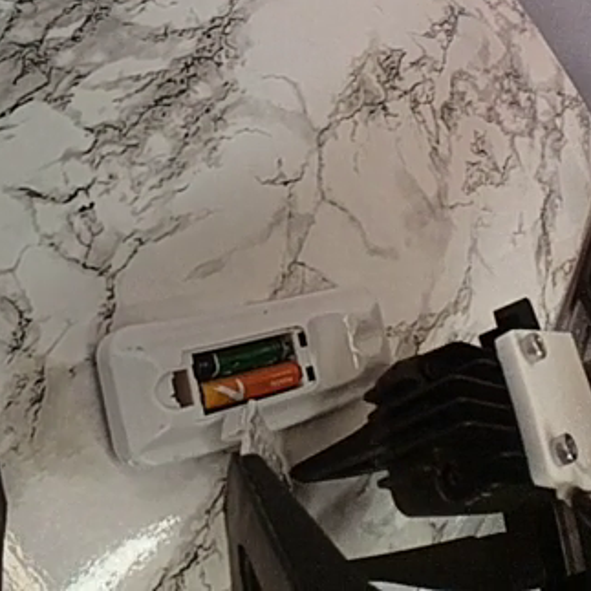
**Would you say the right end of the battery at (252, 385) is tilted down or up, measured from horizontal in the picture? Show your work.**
Ends: right (302, 371); left (202, 398)
Result: Up

